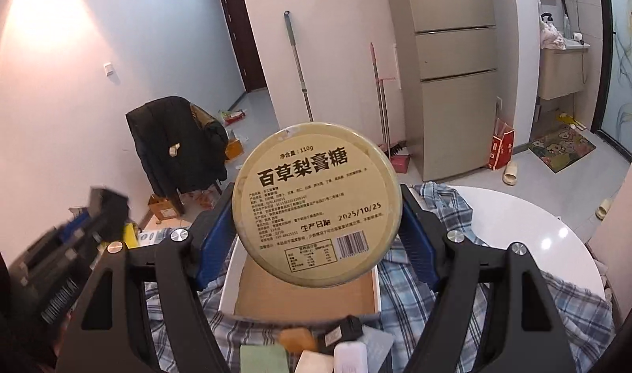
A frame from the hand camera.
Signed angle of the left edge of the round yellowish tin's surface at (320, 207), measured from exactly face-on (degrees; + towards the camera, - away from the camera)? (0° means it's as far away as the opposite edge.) -4
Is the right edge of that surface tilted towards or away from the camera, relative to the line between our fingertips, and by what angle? 6 degrees towards the camera
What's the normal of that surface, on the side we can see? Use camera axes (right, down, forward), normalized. x=-0.09, y=-0.09, z=-0.99
